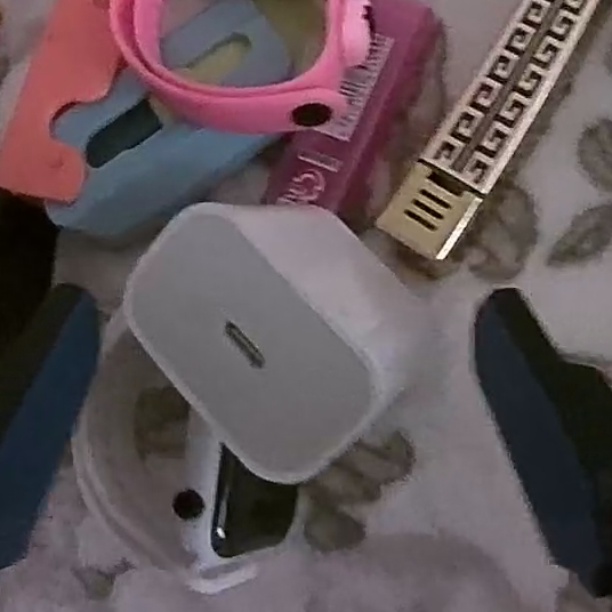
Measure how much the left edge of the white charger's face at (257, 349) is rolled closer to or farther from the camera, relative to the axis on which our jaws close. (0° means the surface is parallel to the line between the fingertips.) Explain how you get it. Normal (right, down, forward): (-0.37, 0.15, -0.92)
Line between the fingertips: (1.00, 0.00, 0.04)
Result: 24 degrees farther
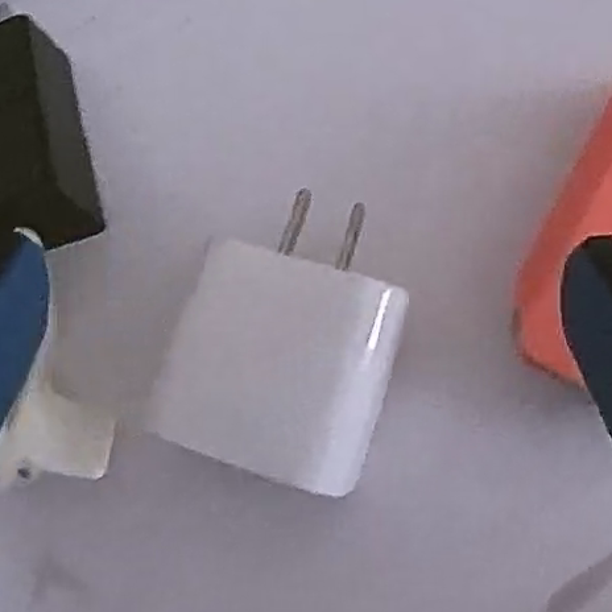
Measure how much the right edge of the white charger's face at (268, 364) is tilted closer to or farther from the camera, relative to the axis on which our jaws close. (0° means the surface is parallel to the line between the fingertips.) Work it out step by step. Normal (right, down, forward): (-0.18, -0.13, -0.97)
Line between the fingertips: (1.00, 0.00, 0.01)
Result: 11 degrees closer
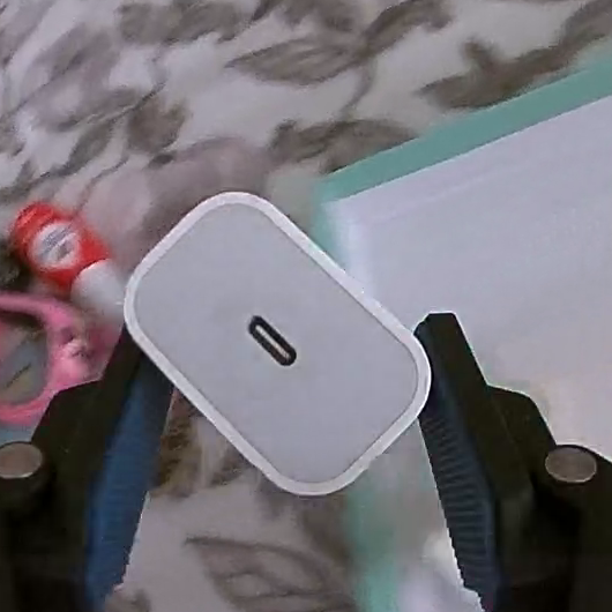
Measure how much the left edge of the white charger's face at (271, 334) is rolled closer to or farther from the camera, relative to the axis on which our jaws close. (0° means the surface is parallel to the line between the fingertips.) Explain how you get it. Normal (right, down, forward): (-0.08, -0.03, -1.00)
Line between the fingertips: (1.00, 0.00, 0.03)
Result: 7 degrees farther
